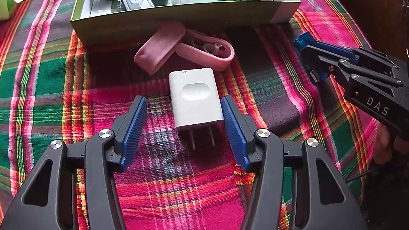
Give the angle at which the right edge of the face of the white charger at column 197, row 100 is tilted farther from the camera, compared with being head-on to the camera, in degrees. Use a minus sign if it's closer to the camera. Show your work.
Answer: Normal (right, down, forward): [0.16, -0.21, -0.96]
Result: 7
